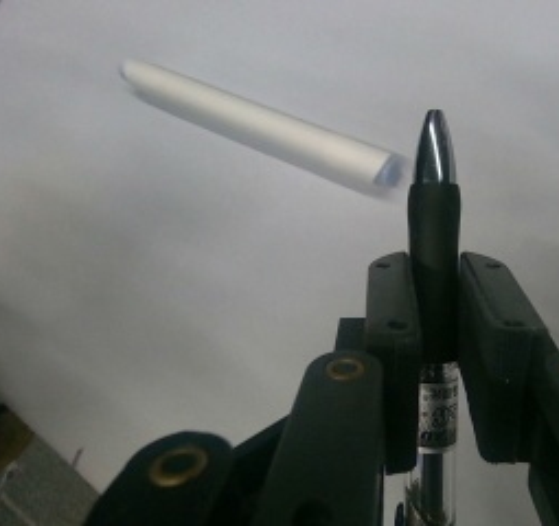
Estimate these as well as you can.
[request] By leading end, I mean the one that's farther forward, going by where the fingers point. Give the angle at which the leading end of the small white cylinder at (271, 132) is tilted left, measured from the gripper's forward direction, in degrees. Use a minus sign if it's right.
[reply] 59
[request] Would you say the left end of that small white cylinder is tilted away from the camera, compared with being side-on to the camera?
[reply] Yes.
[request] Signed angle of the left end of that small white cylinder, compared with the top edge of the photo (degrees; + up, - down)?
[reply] 22
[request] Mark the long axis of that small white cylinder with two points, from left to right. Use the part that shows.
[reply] (120, 73) and (399, 183)
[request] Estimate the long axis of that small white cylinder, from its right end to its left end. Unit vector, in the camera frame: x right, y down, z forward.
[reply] [-0.73, -0.40, 0.56]
